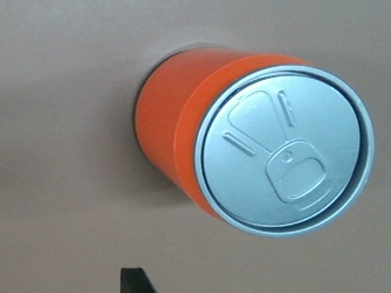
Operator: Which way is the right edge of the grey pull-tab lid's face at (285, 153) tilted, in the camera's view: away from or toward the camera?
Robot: Away.
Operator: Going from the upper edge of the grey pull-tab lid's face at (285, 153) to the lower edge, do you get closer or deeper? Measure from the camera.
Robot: Deeper.
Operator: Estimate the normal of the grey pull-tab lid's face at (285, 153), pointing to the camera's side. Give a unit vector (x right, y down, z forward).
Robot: (0.35, 0.26, -0.90)
